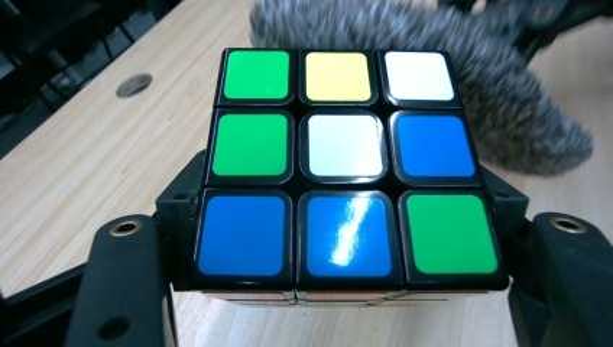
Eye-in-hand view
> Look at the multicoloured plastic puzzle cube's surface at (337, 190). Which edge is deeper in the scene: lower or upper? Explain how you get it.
Normal (right, down, forward): (-0.01, -0.42, -0.91)
Result: Upper
